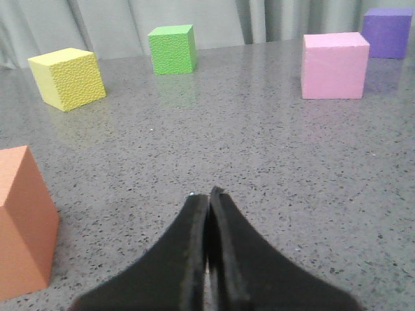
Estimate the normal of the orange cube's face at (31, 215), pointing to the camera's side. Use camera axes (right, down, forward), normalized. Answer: [0.95, -0.24, 0.18]
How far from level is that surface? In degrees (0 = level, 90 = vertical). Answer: 89°.
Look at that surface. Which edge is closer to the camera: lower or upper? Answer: Lower.
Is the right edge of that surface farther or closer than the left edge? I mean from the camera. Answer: Farther.
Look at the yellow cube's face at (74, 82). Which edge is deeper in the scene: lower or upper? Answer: Lower.
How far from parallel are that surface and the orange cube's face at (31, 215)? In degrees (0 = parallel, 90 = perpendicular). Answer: 59°.
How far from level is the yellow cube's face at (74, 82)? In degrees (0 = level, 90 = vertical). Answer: 89°.
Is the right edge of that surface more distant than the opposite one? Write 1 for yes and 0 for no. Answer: 1
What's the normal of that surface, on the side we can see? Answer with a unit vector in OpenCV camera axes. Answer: [0.73, 0.30, -0.61]
